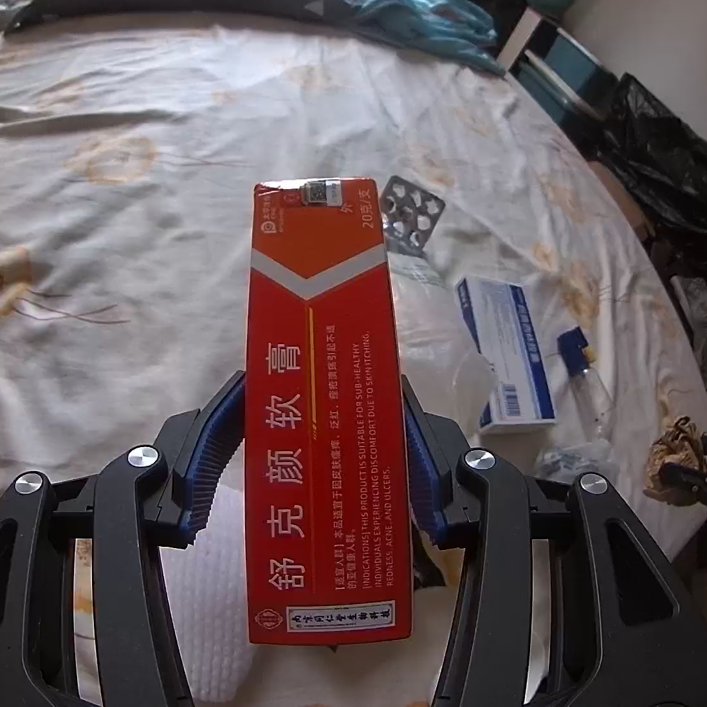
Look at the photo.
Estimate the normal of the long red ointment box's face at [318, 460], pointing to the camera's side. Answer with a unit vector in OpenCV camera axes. [0.08, -0.31, -0.95]
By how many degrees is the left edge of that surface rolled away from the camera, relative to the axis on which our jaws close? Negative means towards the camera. 2
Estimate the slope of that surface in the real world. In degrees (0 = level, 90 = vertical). 15 degrees
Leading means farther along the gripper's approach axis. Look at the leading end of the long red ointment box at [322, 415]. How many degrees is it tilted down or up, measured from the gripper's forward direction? 48 degrees up
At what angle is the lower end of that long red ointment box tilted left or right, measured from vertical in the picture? 3 degrees right
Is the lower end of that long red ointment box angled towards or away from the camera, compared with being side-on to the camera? towards the camera
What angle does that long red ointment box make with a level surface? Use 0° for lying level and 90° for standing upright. 6 degrees
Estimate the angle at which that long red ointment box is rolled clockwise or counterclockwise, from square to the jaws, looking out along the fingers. 3 degrees counterclockwise
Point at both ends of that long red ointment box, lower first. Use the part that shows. [333, 645] and [309, 179]
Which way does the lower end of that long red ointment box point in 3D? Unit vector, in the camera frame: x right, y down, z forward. [0.08, 0.95, -0.30]
